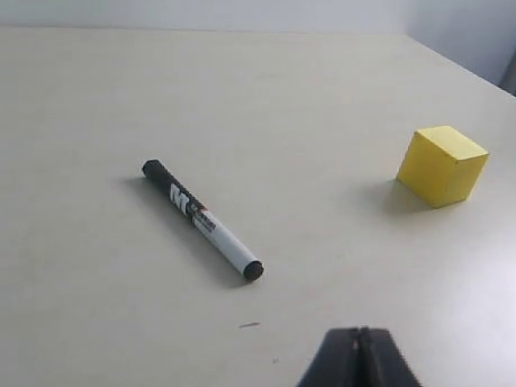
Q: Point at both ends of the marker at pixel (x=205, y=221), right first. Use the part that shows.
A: (x=260, y=276) and (x=146, y=162)
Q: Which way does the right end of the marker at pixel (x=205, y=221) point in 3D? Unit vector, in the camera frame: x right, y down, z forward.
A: x=0.60, y=0.54, z=-0.59
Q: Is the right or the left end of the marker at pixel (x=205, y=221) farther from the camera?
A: left
